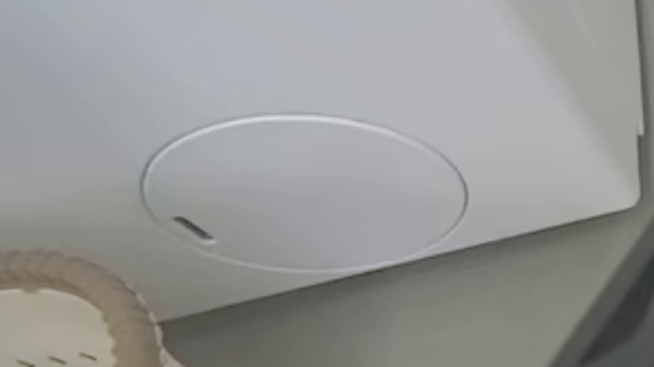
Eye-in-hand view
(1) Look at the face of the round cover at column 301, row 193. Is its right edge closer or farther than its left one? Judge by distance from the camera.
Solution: closer
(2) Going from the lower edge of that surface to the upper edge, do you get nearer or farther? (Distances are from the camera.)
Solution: nearer
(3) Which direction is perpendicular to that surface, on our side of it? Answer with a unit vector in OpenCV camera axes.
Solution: [-0.09, 0.84, -0.54]
